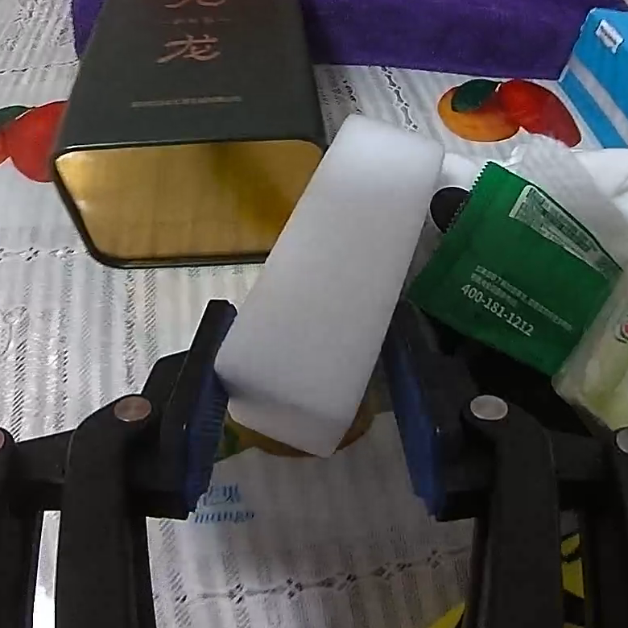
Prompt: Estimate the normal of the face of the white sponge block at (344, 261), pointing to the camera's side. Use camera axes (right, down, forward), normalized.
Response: (0.06, -0.40, -0.91)

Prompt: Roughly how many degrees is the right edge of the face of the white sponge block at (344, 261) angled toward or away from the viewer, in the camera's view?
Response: 7° away from the viewer.

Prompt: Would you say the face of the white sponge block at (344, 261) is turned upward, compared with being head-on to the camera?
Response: Yes.

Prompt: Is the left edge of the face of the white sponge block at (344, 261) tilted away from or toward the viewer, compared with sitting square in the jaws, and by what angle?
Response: 2° toward the viewer.

